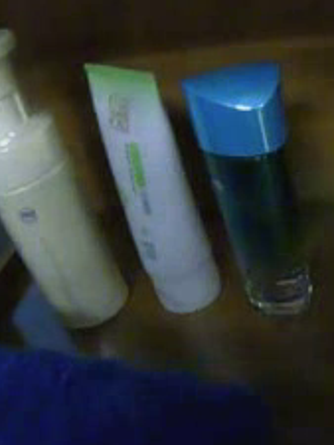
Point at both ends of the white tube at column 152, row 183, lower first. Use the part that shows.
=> column 199, row 311 and column 113, row 56
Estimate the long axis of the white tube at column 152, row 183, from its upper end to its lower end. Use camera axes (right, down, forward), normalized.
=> x=0.28, y=0.83, z=0.49
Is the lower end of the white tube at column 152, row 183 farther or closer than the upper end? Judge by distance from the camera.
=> farther
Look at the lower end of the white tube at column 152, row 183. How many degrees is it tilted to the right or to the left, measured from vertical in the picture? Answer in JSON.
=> {"direction": "right", "degrees": 19}
